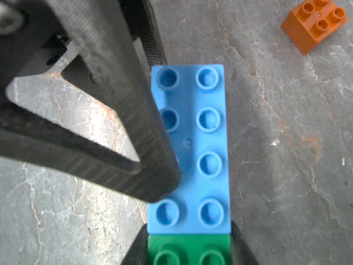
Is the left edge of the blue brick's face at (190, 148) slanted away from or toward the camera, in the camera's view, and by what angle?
3° away

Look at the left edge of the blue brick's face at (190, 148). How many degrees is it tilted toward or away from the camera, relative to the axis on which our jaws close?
3° away

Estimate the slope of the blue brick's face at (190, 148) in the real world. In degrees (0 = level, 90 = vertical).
3°

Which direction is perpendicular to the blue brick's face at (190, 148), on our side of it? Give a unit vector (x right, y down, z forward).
(-0.11, -0.16, -0.98)

